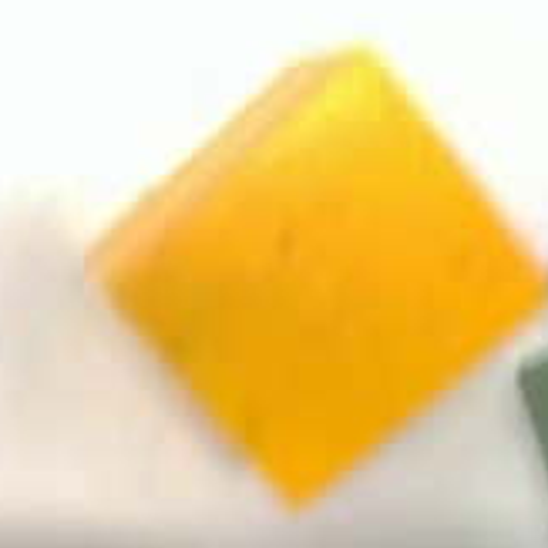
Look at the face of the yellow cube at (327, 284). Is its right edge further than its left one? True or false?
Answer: True
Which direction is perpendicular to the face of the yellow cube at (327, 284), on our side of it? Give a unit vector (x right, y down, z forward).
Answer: x=0.18, y=0.06, z=-0.98
